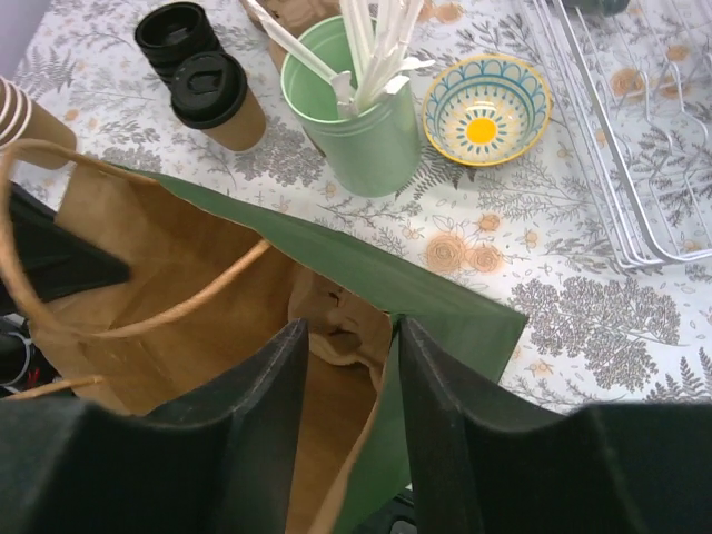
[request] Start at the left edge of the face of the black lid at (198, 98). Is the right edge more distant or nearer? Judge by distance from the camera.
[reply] nearer
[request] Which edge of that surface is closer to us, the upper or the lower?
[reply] lower
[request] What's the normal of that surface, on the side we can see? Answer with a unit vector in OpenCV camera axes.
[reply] x=-0.23, y=-0.22, z=-0.95
